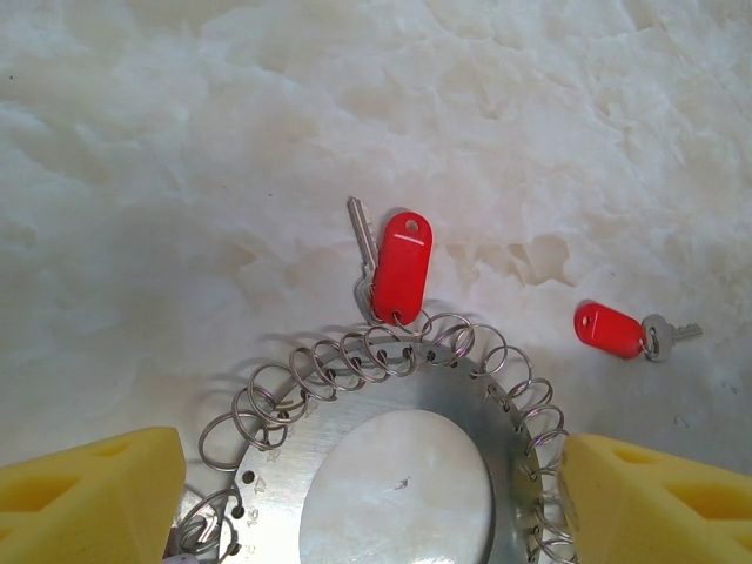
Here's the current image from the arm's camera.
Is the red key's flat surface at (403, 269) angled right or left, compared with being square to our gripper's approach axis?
right
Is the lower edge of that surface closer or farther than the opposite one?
closer
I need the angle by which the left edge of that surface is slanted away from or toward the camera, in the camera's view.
toward by 26 degrees
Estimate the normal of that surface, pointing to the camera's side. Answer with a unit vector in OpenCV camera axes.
[0.38, -0.17, -0.91]
